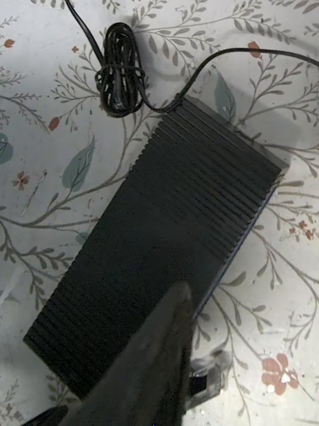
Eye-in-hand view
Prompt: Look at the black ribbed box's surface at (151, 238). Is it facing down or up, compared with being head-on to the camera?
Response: down

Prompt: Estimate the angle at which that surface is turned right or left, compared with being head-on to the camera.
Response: 28° left

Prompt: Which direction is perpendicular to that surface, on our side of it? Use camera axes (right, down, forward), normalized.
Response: [-0.44, 0.12, -0.89]

